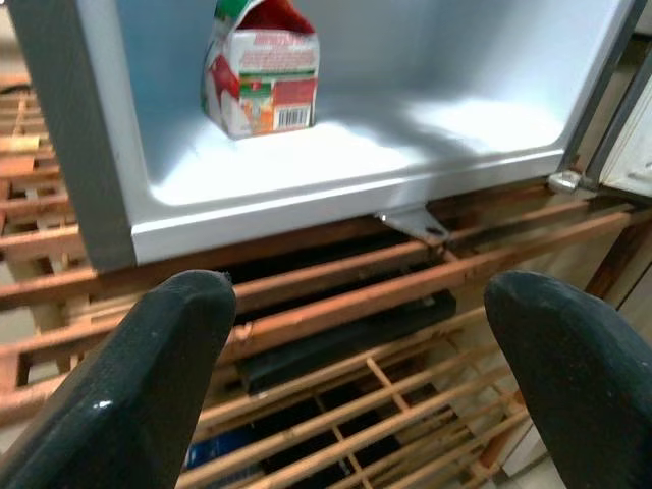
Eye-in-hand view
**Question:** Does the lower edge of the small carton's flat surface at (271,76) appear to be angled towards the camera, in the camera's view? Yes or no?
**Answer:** No.

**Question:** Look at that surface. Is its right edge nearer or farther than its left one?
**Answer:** Farther.

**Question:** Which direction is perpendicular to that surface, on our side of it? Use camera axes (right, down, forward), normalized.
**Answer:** [0.54, 0.52, -0.66]

